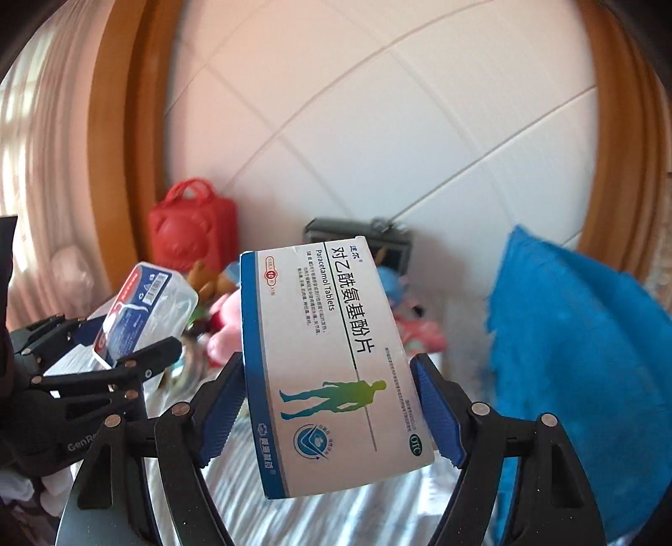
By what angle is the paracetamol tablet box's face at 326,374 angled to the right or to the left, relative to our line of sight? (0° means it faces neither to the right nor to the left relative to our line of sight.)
To the right by 1°
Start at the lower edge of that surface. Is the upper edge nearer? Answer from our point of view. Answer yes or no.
No
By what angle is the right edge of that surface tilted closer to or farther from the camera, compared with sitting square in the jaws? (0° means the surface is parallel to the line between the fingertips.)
Farther from the camera by 2°
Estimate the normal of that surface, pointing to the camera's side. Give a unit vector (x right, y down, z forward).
[0.05, -0.58, -0.81]
